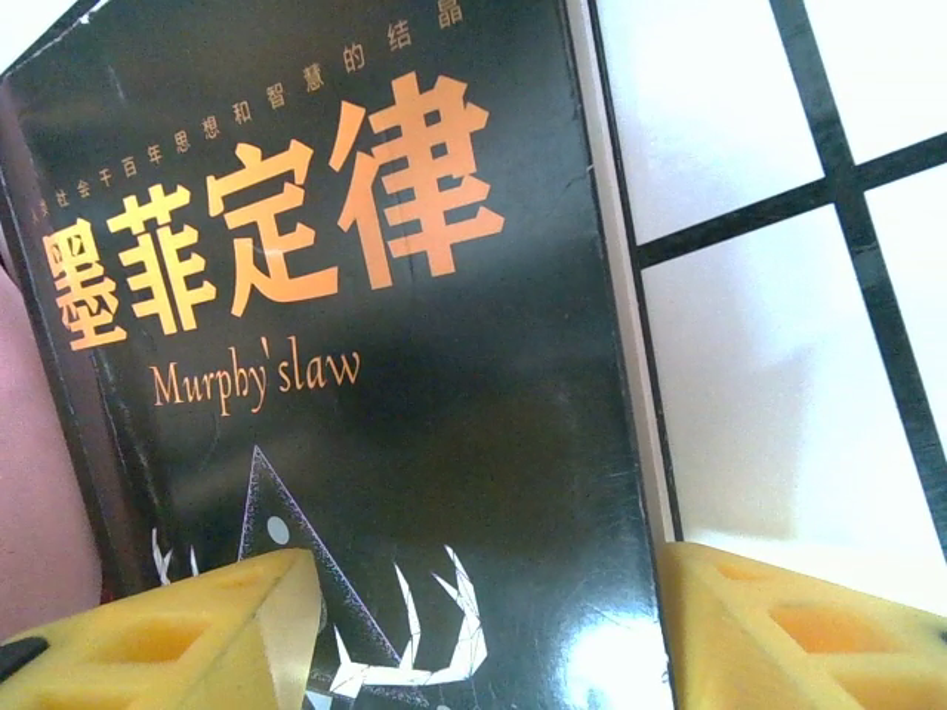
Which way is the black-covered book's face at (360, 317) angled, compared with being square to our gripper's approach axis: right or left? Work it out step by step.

Normal (right, down, forward): x=-0.43, y=0.12, z=-0.90
Fingers: x=0.00, y=-0.44, z=0.90
Result: left

